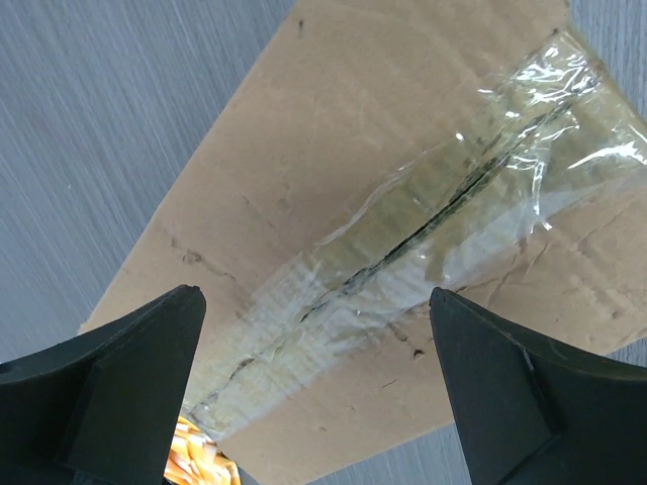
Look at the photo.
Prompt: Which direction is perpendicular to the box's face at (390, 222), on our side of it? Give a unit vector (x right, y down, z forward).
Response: (-0.28, 0.46, -0.85)

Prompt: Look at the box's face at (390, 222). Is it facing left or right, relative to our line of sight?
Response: Left

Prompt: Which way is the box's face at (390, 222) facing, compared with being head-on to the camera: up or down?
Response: Down

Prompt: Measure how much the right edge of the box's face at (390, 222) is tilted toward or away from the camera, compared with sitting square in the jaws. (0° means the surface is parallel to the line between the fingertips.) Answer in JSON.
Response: {"direction": "toward", "degrees": 17}

